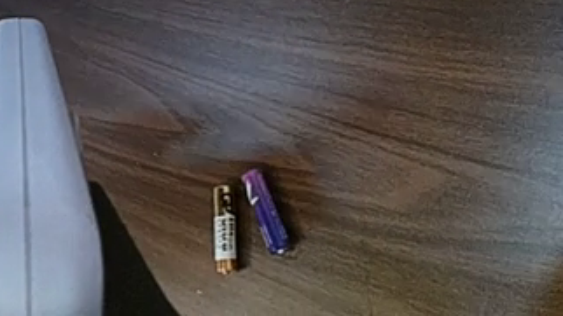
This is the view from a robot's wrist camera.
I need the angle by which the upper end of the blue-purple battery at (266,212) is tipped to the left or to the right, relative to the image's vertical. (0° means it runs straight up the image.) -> to the left by 22°
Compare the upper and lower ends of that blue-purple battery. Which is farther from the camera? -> the upper end
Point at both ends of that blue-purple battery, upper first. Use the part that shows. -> (249,170) and (282,254)
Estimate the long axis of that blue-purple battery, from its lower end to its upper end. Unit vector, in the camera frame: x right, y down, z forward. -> [-0.40, -0.84, 0.37]
